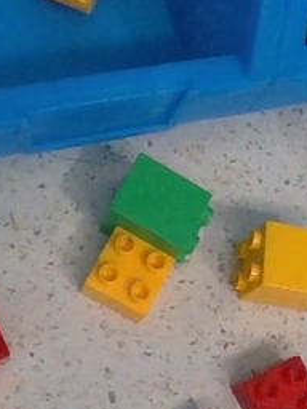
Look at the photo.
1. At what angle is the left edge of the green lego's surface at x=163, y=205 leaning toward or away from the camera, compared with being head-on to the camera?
toward by 15 degrees
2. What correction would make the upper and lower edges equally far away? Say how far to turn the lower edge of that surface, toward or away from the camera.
turn it away from the camera by 20 degrees
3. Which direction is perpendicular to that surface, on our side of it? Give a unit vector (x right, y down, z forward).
[0.23, -0.34, -0.91]
